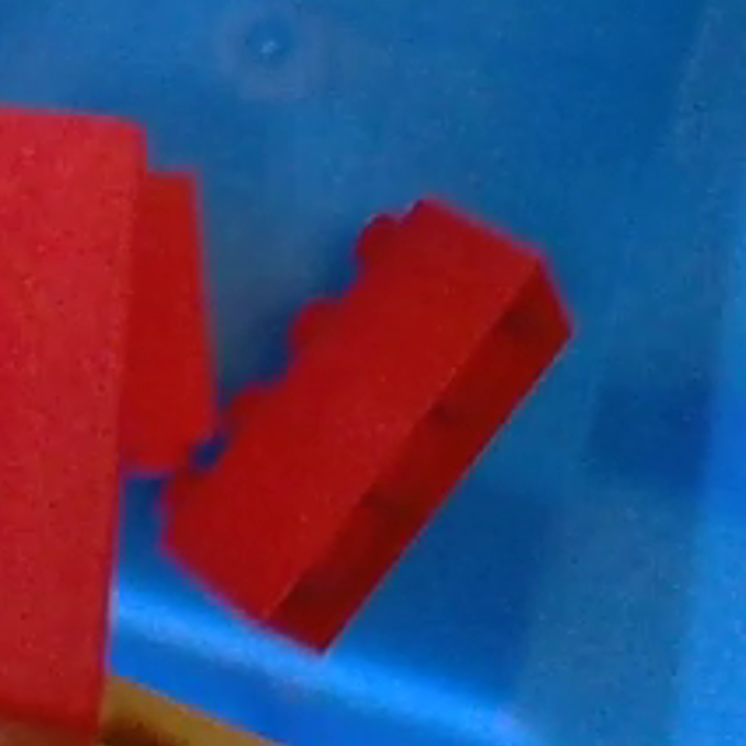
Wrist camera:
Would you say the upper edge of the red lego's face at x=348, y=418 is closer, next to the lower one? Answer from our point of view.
no
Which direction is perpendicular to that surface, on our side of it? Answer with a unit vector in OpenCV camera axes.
[-0.08, -0.22, -0.97]
